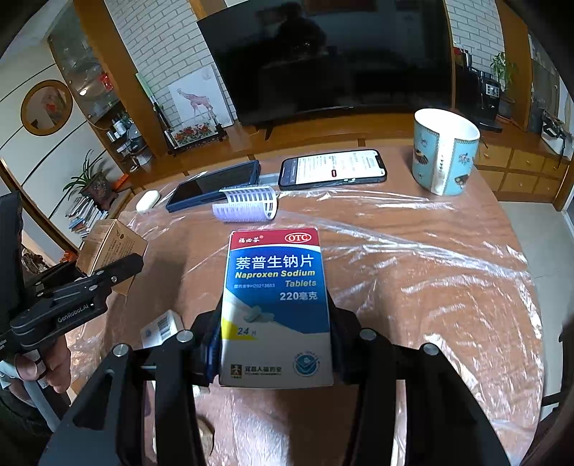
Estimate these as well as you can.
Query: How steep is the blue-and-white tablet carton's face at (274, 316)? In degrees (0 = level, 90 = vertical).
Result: 14°
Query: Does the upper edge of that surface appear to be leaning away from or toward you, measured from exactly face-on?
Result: away
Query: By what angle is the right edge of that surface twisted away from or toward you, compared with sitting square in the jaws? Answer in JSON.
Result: {"direction": "toward", "degrees": 4}
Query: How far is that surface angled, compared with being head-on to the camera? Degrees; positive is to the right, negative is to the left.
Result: -4
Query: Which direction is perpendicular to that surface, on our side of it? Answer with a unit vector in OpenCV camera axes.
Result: [-0.02, -0.59, -0.80]
